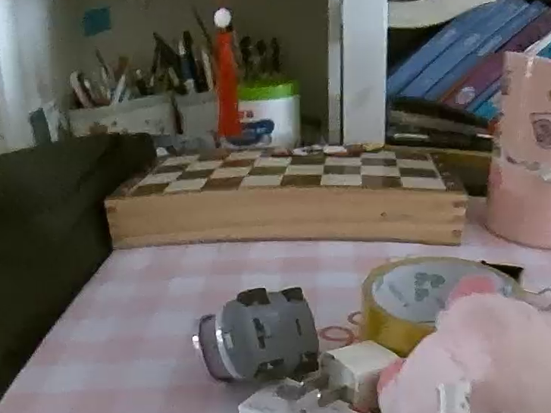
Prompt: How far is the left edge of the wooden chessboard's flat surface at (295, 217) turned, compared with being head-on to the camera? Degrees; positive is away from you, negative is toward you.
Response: 6

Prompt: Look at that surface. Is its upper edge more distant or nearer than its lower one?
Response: nearer

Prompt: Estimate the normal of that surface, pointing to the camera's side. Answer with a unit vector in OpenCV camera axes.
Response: x=-0.13, y=0.21, z=-0.97

